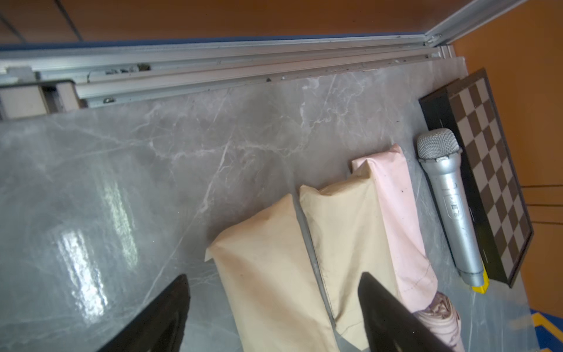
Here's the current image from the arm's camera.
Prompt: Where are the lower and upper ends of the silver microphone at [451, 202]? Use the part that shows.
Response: [474, 286] and [431, 130]

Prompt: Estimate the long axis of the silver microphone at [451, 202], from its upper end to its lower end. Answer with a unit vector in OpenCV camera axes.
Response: [0.40, 0.90, 0.19]

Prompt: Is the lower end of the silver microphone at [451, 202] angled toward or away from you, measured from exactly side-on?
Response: Away.

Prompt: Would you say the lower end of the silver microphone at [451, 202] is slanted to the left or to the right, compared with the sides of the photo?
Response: Right.

